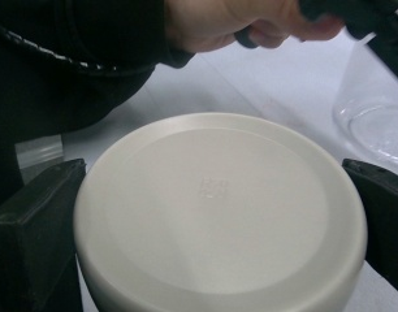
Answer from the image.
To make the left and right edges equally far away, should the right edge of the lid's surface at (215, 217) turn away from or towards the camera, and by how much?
turn it towards the camera by 3°
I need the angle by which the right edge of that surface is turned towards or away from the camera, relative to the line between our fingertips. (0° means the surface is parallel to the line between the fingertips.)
towards by 3°
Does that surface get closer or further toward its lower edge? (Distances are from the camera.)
closer
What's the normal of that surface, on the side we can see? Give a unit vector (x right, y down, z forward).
[0.00, -0.70, -0.72]
